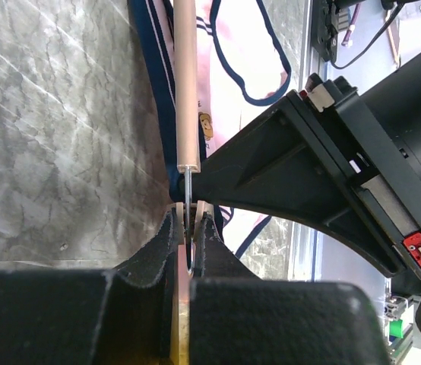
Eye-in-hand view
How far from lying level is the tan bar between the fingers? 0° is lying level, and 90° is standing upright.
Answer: 0 degrees
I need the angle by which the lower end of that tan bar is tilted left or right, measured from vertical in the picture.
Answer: right by 1 degree
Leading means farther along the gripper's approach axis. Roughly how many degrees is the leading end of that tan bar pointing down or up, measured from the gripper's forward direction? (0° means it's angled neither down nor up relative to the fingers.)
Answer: up by 42 degrees
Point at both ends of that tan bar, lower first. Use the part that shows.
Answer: (188, 172) and (184, 0)
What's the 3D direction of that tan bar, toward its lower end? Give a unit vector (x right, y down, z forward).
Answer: x=0.02, y=1.00, z=0.03
